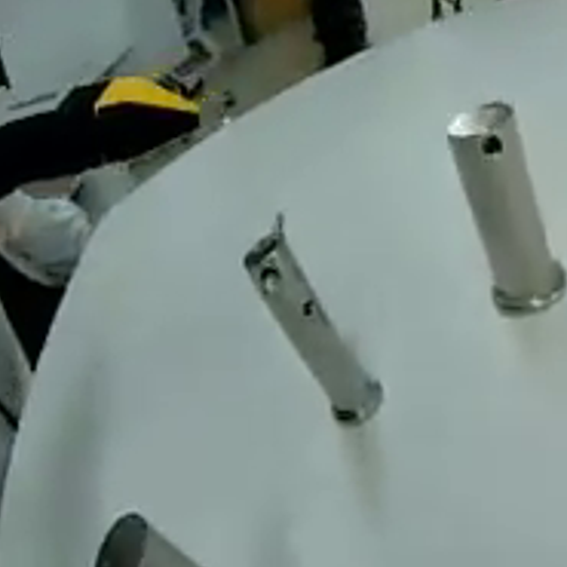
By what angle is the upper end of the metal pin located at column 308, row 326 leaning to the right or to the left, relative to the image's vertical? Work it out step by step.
Ends: upper column 254, row 235; lower column 367, row 415
Result: to the left by 32 degrees
